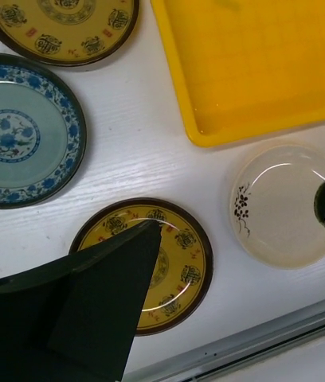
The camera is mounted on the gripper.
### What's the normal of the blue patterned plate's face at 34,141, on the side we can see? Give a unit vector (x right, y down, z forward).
(-0.05, 0.01, -1.00)

